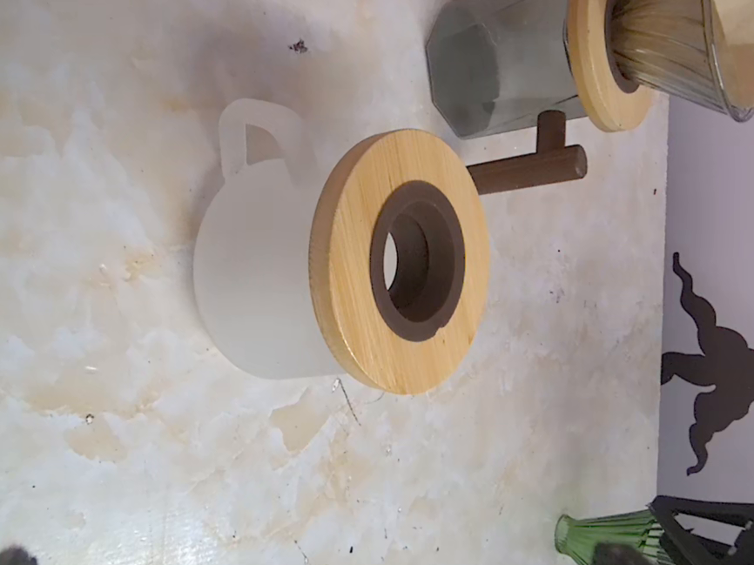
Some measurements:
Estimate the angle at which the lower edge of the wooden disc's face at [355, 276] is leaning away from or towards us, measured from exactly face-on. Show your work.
Normal (right, down, forward): x=0.73, y=0.04, z=-0.68
Result: Away from us by 3°
